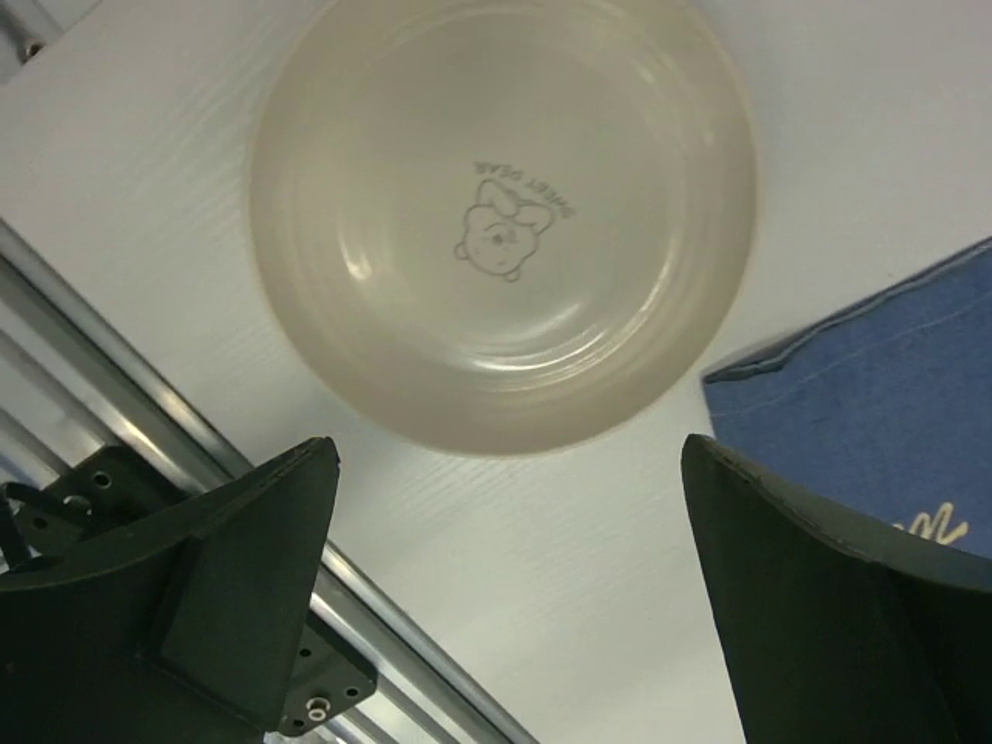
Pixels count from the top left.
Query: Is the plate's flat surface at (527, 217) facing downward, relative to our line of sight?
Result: Yep.
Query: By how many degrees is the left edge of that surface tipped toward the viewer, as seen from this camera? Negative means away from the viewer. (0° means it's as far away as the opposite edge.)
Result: 7
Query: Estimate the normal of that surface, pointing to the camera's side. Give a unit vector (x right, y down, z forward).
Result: (0.08, 0.40, -0.92)
